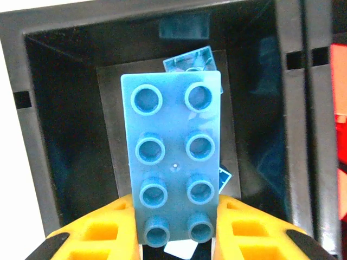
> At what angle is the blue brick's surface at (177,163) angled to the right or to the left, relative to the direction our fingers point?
7° to the right.
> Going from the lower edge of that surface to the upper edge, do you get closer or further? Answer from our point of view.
Closer.
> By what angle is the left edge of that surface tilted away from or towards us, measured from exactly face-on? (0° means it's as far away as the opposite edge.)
7° towards us.
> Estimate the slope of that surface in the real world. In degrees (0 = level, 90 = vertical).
9°.
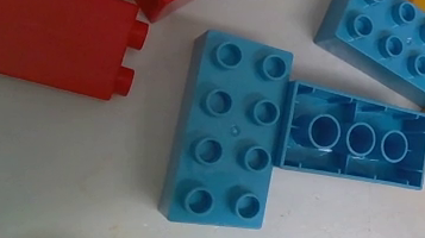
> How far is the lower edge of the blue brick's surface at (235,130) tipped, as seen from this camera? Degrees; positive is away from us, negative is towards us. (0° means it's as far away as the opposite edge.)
-1
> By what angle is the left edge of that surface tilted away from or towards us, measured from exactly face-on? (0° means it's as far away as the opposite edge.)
14° towards us.
